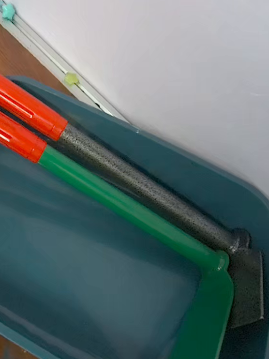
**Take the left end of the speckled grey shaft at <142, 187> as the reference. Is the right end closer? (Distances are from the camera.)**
no

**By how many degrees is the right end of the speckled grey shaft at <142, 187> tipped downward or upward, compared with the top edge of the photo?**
34 degrees down

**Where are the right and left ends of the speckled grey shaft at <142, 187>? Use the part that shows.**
<239, 253> and <61, 132>

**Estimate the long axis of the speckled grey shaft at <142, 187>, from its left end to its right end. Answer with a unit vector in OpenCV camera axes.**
x=0.79, y=0.55, z=0.28

